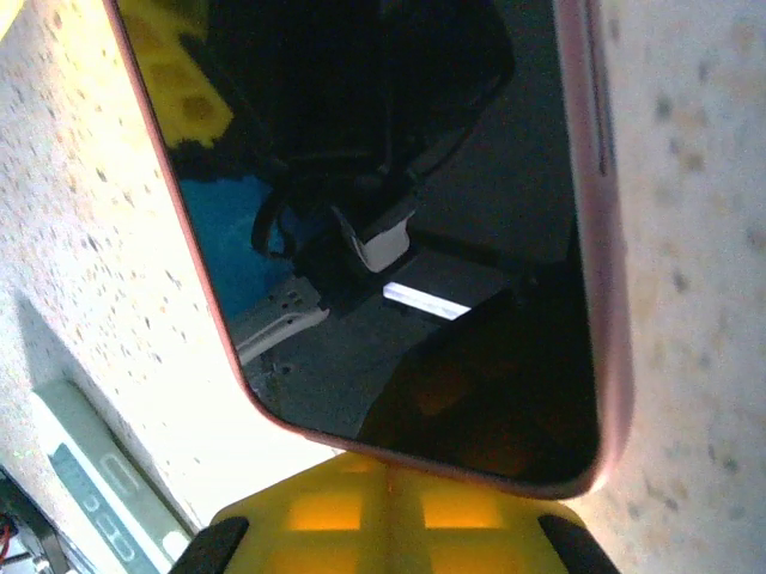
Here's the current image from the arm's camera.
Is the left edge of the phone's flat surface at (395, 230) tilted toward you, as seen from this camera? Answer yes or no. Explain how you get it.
Normal (right, down, forward): [-0.56, 0.32, -0.76]
Result: No
